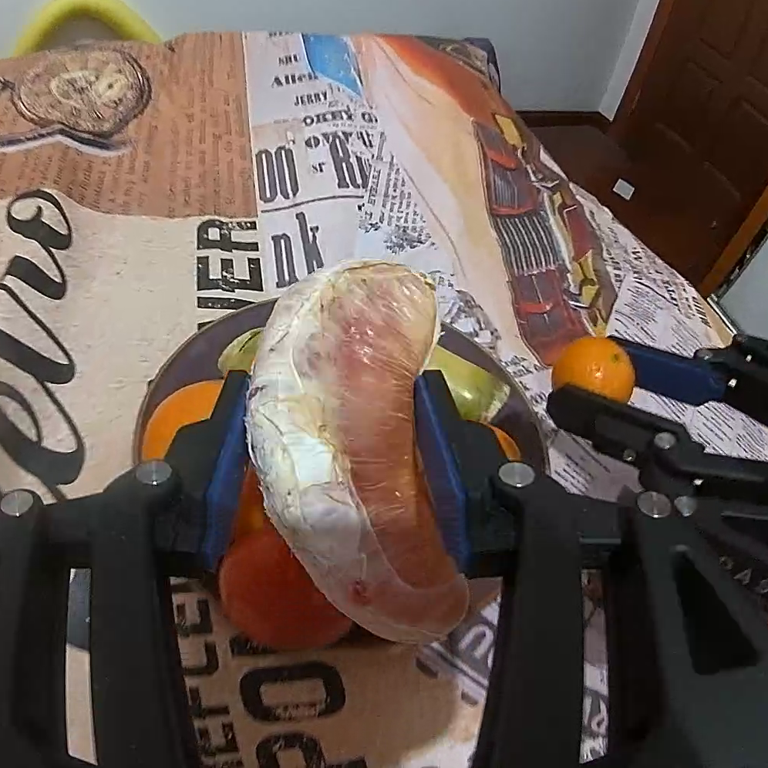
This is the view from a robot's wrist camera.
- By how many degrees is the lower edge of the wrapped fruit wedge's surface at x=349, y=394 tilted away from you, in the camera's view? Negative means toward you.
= -23
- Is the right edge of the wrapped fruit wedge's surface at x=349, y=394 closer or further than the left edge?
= further
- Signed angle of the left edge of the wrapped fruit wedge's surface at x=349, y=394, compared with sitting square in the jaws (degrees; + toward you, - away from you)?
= 20
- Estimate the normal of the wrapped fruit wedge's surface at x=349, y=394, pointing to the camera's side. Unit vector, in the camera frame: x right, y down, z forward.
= x=0.43, y=-0.38, z=-0.82
